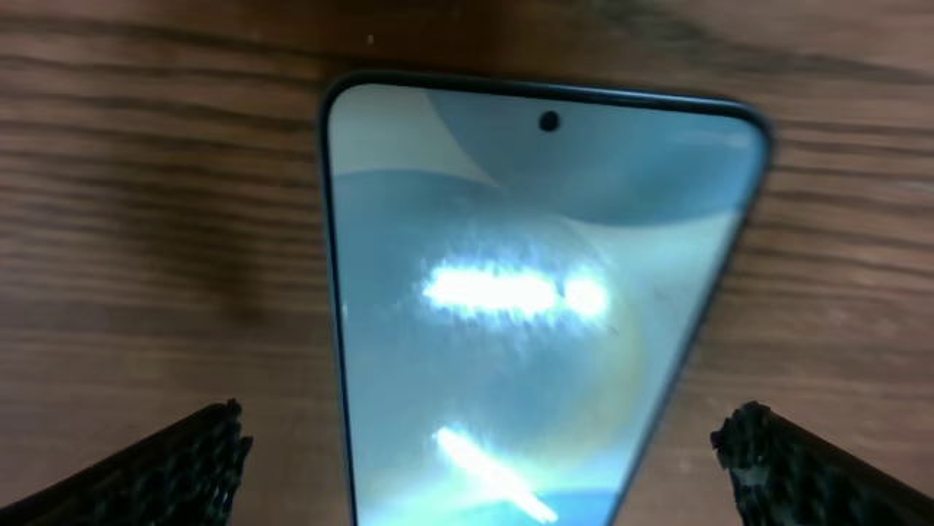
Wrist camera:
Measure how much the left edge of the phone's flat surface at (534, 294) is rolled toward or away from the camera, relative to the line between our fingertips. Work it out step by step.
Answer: Normal (right, down, forward): (-0.03, 0.51, -0.86)
Line between the fingertips: (1.00, 0.01, 0.00)
Result: 1 deg away from the camera
